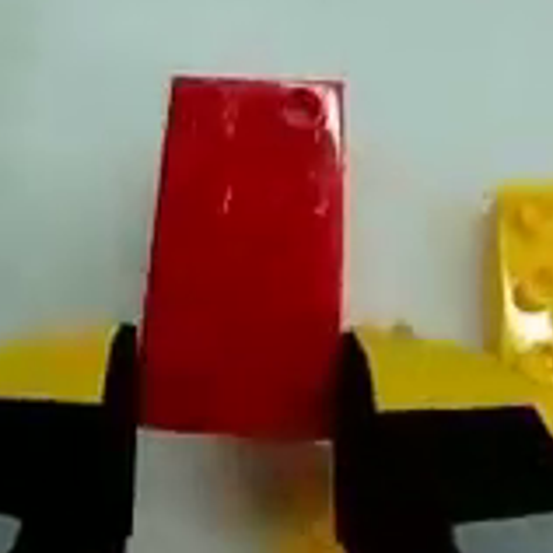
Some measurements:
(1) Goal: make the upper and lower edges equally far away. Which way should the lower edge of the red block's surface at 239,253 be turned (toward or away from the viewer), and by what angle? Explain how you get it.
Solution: Normal (right, down, forward): [-0.05, -0.21, -0.98]
Result: turn it 14° away from the viewer
